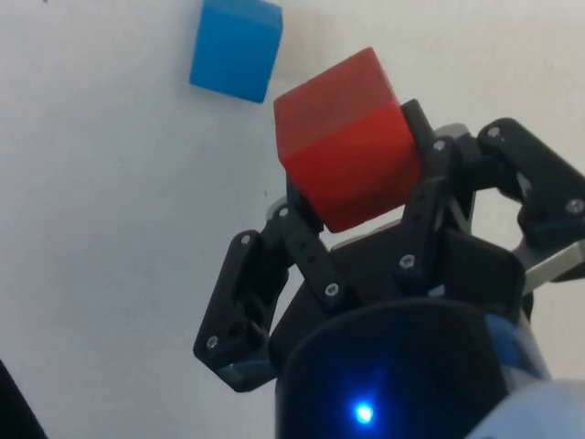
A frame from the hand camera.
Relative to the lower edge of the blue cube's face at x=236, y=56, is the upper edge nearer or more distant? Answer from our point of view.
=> nearer
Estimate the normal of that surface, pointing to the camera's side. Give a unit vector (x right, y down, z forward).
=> [-0.02, 0.61, -0.79]
